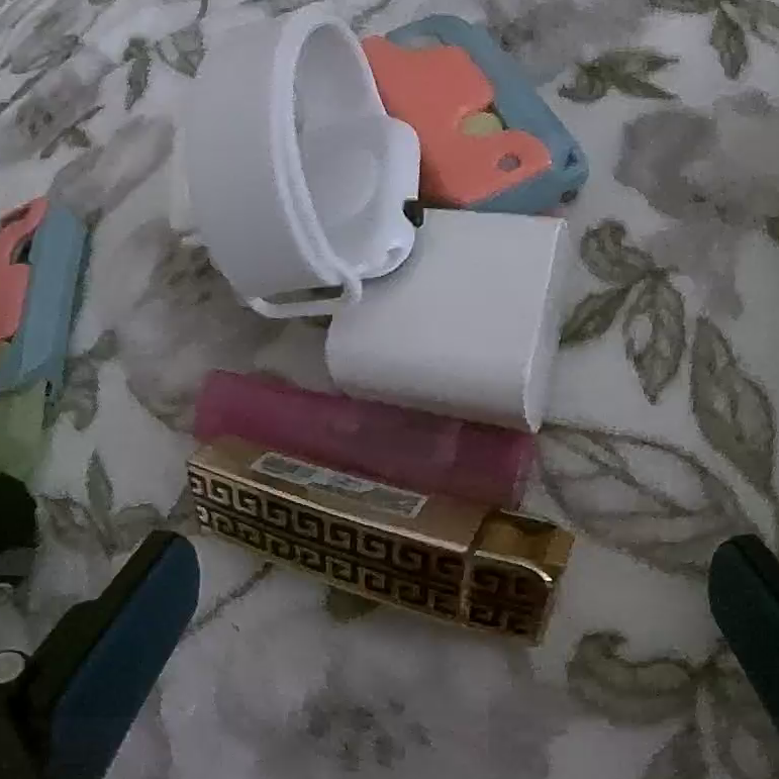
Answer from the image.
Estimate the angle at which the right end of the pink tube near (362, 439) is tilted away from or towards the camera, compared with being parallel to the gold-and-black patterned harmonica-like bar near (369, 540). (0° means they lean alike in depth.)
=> 0 degrees.
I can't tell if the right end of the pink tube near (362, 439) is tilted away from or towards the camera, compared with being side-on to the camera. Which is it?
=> Towards.
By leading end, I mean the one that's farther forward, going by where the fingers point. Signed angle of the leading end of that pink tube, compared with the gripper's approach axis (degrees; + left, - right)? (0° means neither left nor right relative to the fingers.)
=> 70
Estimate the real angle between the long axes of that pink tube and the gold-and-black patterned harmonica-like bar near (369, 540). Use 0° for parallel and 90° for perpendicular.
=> 0 degrees.
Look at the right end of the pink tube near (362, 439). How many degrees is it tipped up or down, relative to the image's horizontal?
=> Down by 15 degrees.
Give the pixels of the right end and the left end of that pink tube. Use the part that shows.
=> (528, 481) and (198, 392)
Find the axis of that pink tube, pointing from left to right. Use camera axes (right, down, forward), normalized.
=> [0.90, 0.21, -0.38]
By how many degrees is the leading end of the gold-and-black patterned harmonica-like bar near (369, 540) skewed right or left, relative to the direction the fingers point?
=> Left by 70 degrees.
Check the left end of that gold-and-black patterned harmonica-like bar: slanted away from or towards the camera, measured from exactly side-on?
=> Away.
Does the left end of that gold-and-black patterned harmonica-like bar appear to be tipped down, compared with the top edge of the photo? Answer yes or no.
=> No.
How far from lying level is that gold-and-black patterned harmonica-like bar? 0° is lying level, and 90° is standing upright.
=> 0 degrees.
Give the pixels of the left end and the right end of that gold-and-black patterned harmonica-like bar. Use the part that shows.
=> (184, 474) and (559, 592)
